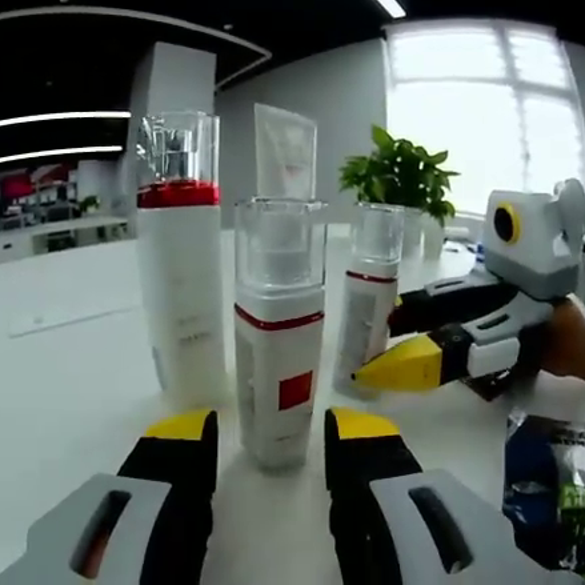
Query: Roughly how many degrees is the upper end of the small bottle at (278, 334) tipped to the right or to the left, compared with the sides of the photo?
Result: 3 deg right.
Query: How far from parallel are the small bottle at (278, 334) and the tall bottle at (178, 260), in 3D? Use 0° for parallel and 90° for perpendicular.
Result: 2 deg.
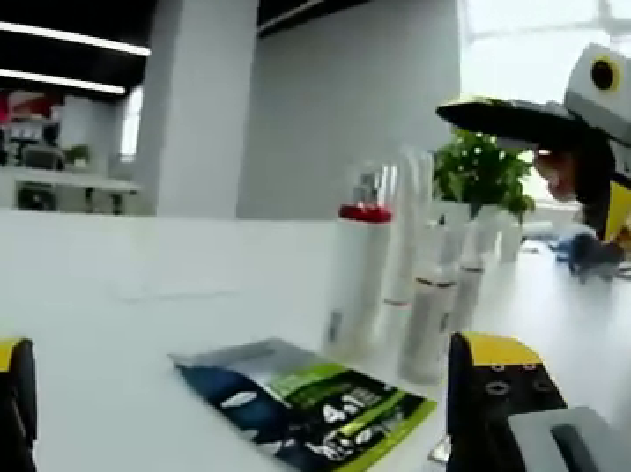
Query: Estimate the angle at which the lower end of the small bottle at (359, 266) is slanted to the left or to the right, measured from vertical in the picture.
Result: 9 deg left.
